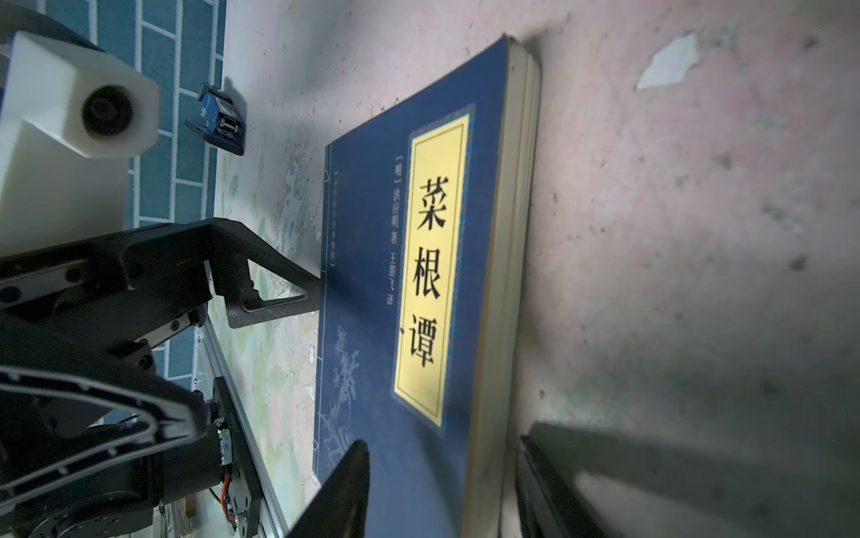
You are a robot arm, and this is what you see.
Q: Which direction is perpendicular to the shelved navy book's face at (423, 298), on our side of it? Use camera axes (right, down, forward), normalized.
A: [-0.75, -0.06, -0.66]
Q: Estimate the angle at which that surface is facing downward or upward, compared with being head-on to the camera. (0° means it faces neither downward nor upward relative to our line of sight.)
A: 0°
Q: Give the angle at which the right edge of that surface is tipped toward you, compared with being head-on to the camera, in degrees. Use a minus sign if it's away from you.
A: 50
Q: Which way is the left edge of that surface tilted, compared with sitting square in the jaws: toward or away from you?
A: Away
